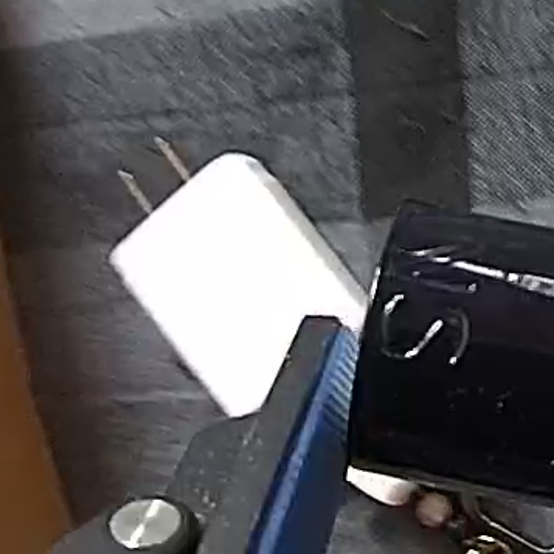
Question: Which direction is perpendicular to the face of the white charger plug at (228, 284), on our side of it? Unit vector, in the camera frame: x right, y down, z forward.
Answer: x=-0.27, y=0.05, z=-0.96

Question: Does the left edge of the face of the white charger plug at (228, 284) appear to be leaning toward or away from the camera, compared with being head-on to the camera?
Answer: away from the camera

